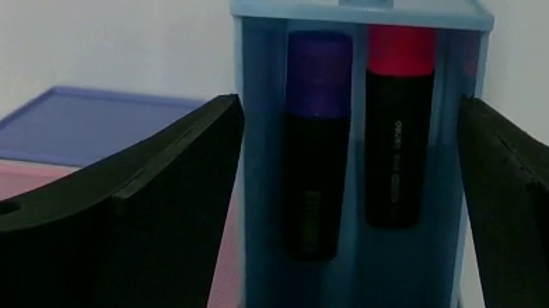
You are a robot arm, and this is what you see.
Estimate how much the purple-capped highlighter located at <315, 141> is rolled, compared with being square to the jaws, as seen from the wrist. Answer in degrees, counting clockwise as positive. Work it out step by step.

Ends: upper <324, 31>; lower <306, 260>
Axis, lower to upper (right, down, forward): x=0.05, y=-0.93, z=-0.38
Fingers: x=0.09, y=-0.88, z=0.47
Result: 8

